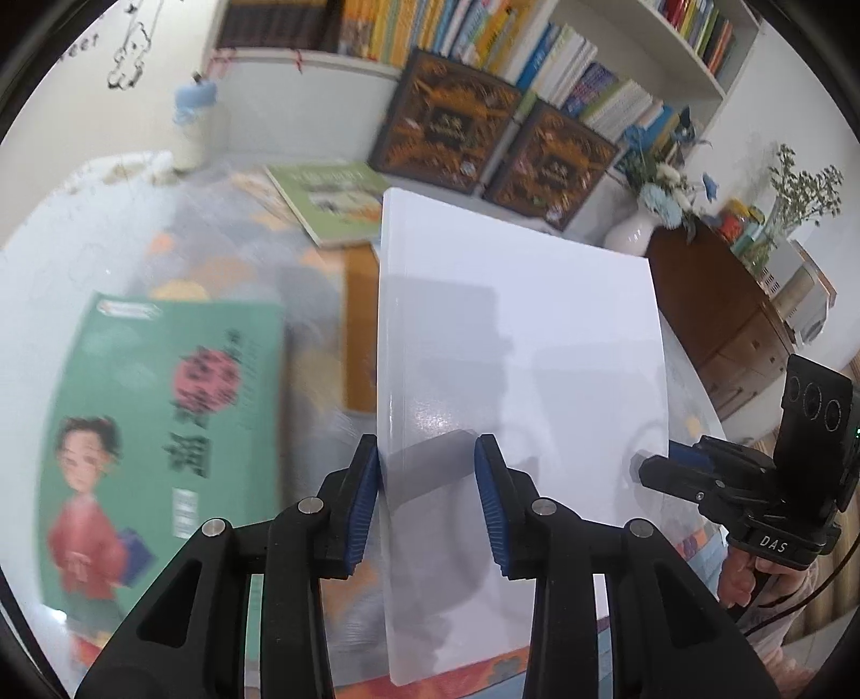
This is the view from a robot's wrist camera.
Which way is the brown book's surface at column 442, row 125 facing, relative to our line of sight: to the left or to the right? To the right
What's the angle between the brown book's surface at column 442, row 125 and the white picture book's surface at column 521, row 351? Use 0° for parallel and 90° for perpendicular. 62 degrees
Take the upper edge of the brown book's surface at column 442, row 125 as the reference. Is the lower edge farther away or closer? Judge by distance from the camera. Farther away
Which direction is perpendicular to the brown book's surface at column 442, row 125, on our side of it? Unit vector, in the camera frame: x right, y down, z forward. [0.16, 0.80, -0.58]
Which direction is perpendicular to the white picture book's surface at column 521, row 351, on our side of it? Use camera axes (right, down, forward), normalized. [0.23, -0.15, -0.96]
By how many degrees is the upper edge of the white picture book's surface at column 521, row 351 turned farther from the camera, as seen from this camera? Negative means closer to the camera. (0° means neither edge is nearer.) 9
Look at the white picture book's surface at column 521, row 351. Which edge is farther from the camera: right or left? The right edge
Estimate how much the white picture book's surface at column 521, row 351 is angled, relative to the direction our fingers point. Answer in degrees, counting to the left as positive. -13
